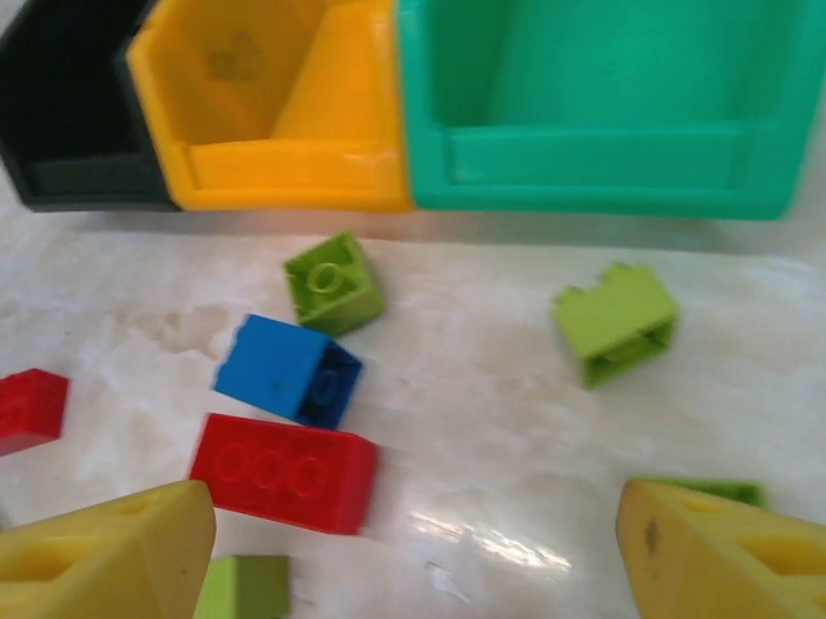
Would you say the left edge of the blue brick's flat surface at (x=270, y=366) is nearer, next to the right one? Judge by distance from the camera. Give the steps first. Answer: Normal (right, down, forward): [-0.32, -0.41, -0.85]
Result: no
